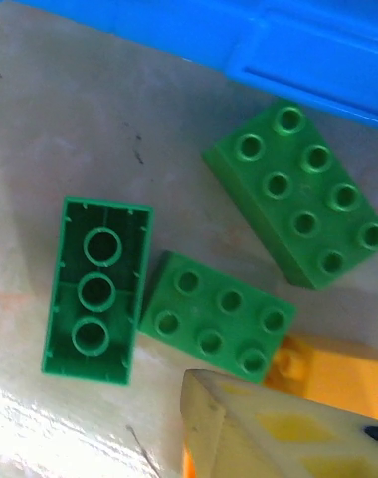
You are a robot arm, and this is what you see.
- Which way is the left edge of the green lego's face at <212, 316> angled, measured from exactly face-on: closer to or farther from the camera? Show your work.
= Normal (right, down, forward): [0.22, 0.01, -0.98]
Result: Closer.
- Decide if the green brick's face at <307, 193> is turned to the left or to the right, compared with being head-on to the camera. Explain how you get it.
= Normal (right, down, forward): [0.19, 0.03, -0.98]
Result: Right.
